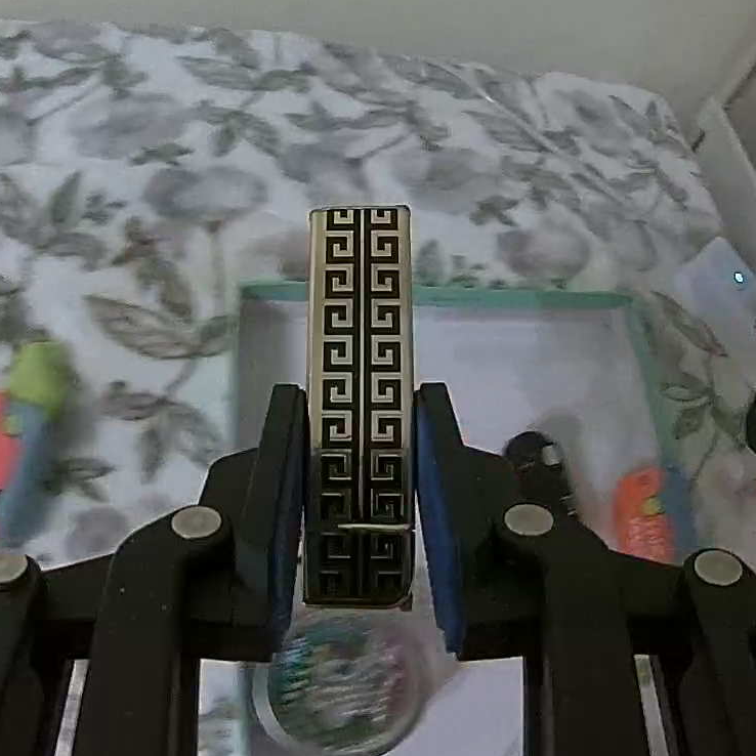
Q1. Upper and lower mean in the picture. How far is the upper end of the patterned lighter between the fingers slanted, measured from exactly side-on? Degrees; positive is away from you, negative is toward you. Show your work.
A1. Ends: upper column 362, row 205; lower column 359, row 610
Axis, lower to upper (right, down, forward): x=0.00, y=-0.99, z=0.15
Result: 6

